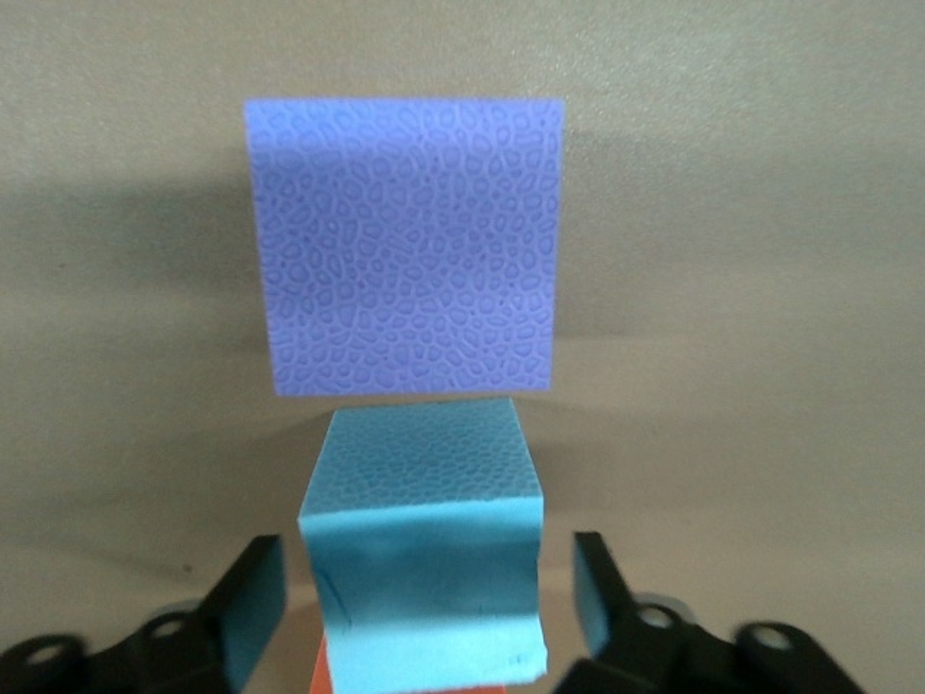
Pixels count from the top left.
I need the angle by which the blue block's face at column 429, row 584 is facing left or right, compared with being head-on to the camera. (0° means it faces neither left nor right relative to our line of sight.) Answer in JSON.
{"direction": "right", "degrees": 1}

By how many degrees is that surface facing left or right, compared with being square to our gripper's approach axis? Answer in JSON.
{"direction": "right", "degrees": 3}

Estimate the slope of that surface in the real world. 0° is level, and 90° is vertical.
3 deg

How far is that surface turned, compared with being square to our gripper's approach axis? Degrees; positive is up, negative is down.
-10

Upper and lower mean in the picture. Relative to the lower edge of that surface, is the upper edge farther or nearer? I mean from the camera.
nearer

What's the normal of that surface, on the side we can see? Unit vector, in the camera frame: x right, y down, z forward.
[0.06, 0.28, -0.96]

